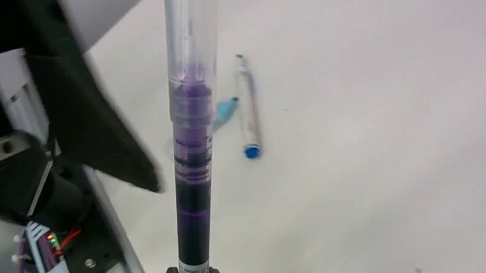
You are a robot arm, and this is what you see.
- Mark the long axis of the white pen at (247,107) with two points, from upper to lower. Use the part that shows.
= (240,53) and (253,158)
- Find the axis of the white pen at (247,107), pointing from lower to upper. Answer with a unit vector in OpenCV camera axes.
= [-0.10, -0.80, 0.60]
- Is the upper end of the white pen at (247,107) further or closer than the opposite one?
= Further
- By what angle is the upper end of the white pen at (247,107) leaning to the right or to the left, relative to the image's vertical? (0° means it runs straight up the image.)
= 7° to the left
